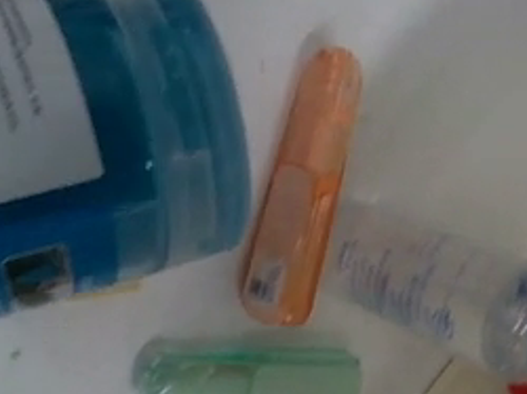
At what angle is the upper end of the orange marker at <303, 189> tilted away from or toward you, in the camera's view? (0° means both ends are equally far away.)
4 degrees away.
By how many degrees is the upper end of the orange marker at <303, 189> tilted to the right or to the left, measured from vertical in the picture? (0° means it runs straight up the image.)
14 degrees right.
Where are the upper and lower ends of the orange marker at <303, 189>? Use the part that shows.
<337, 47> and <270, 323>
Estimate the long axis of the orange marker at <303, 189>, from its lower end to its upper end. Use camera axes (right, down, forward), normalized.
x=0.23, y=-0.97, z=0.05
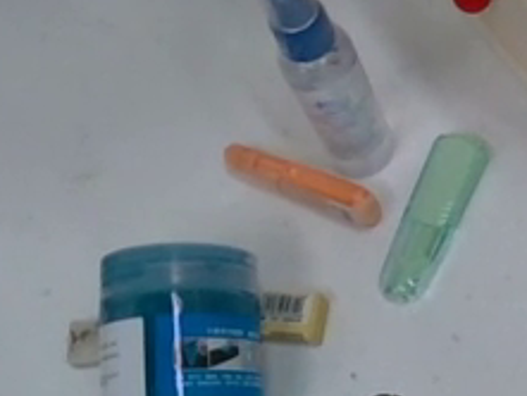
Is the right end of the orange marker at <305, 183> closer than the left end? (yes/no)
Yes.
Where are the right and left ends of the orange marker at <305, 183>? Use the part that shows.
<384, 210> and <223, 155>
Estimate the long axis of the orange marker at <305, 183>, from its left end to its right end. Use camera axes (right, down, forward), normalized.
x=0.76, y=0.27, z=-0.60
